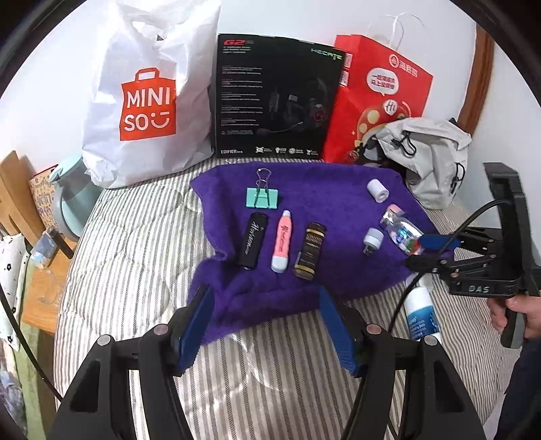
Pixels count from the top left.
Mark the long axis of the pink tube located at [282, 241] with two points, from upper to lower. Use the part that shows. [286, 210] and [279, 273]
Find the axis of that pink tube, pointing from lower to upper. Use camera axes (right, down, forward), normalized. (0.12, -0.71, 0.69)
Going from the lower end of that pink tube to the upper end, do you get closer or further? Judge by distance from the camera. further
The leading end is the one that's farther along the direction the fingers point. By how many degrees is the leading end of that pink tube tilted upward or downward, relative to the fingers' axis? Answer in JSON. {"direction": "up", "degrees": 34}
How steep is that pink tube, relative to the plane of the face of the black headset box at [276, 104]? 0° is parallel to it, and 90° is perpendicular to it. 73 degrees
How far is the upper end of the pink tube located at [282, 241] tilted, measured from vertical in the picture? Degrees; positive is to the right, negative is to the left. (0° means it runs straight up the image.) 6
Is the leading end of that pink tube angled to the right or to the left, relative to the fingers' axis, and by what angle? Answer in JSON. {"direction": "right", "degrees": 10}
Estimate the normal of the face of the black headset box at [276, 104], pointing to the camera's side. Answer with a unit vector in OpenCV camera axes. (0.17, 0.71, -0.68)
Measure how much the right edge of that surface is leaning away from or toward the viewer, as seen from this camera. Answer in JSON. {"direction": "away", "degrees": 12}
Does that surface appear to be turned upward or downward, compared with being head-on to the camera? down
